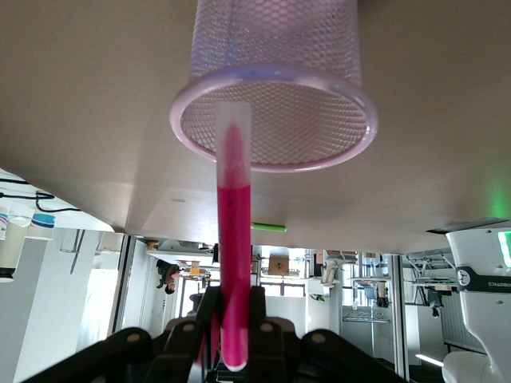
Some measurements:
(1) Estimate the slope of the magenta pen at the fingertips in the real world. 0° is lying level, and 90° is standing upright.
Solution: 63 degrees
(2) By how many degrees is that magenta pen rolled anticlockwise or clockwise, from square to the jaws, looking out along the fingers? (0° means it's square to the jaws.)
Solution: Clockwise by 1 degree
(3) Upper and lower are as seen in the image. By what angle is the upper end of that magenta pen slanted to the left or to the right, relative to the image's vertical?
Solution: 0 degrees
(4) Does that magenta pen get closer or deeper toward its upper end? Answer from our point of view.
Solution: Closer
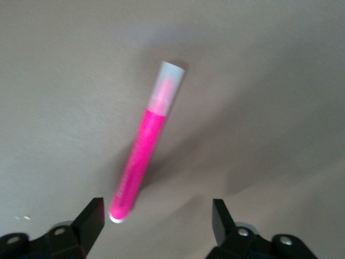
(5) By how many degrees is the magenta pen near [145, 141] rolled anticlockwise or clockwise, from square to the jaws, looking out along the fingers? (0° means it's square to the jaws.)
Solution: Clockwise by 22 degrees
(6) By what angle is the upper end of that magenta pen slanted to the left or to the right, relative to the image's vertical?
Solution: Right by 20 degrees
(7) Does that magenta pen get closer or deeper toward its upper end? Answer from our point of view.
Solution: Closer
